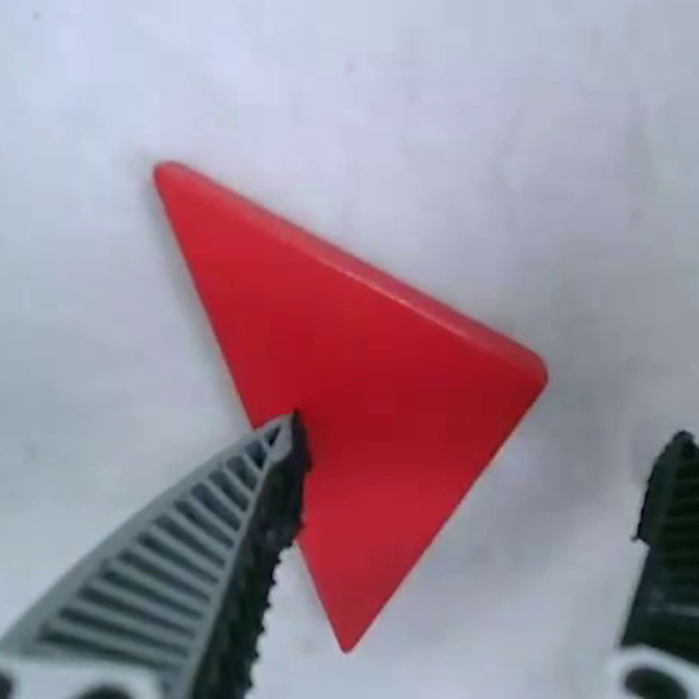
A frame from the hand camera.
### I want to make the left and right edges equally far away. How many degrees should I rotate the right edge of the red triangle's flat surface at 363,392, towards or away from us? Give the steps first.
Normal (right, down, forward): x=-0.12, y=0.46, z=-0.88
Result: turn it 7° away from us

